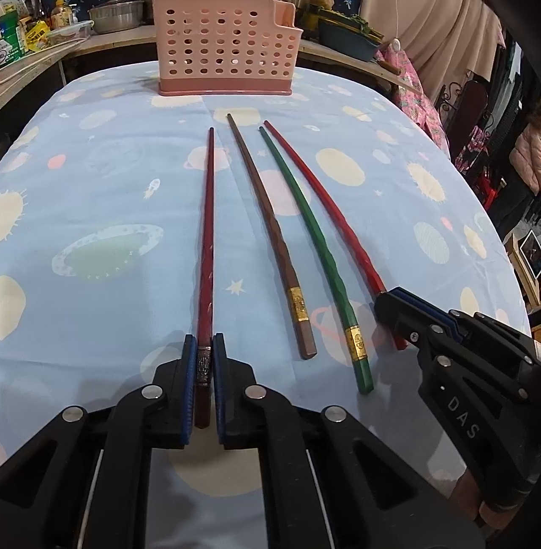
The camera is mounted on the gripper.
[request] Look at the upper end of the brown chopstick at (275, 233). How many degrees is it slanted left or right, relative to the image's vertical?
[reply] Left by 18 degrees.
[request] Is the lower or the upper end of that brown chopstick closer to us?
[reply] Lower.
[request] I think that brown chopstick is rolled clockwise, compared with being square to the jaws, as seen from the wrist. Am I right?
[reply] Nope.
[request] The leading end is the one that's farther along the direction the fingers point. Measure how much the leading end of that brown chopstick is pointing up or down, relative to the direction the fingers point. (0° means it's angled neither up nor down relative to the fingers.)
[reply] Up by 46 degrees.
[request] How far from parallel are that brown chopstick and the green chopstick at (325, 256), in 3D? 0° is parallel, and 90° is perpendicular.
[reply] 1 degree.
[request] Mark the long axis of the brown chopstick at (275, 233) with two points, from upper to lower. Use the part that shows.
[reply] (227, 113) and (309, 358)
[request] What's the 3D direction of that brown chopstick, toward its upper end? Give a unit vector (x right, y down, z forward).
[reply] x=-0.23, y=-0.87, z=0.43
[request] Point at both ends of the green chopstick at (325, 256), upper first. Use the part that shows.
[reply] (260, 127) and (367, 393)
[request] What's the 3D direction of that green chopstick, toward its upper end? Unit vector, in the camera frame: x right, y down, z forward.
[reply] x=-0.25, y=-0.87, z=0.42
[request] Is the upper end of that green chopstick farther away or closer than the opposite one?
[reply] Farther away.
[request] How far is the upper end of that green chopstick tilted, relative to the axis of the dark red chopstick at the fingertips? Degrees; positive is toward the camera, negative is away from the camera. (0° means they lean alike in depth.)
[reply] 6
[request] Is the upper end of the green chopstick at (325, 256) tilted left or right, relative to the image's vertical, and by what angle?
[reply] Left by 22 degrees.
